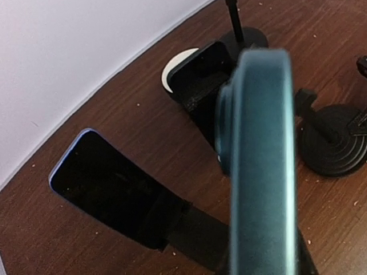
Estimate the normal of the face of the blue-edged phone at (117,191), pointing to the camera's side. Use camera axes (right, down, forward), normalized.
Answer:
x=0.52, y=0.16, z=-0.84
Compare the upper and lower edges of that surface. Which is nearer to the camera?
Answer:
upper
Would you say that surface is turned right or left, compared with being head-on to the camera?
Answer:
right
